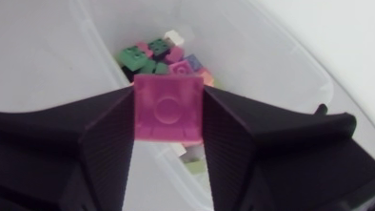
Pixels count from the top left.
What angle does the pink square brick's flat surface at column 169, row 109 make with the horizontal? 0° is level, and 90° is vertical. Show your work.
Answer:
Normal (right, down, forward): (0.02, 0.19, -0.98)
Up: (0.16, -0.35, -0.92)
Result: 33°
